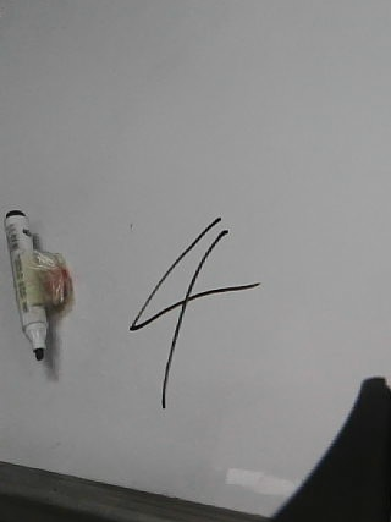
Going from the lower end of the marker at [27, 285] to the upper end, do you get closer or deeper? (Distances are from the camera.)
Deeper.
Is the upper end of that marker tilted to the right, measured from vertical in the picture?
No.
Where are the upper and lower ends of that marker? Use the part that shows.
[12, 210] and [41, 359]
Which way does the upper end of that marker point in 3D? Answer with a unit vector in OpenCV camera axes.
x=-0.27, y=-0.78, z=0.56
